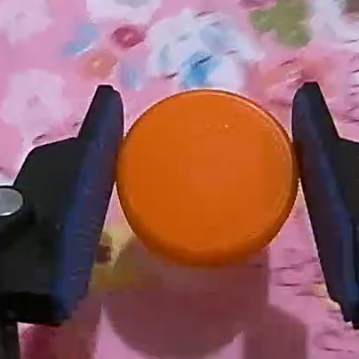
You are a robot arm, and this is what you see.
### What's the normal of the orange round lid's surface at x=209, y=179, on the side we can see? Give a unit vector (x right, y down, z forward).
(-0.10, -0.15, -0.98)

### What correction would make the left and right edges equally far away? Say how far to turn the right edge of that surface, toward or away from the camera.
turn it away from the camera by 3°

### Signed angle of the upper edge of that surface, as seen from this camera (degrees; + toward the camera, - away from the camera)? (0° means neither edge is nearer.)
-8

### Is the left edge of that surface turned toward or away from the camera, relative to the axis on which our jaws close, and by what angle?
away by 4°

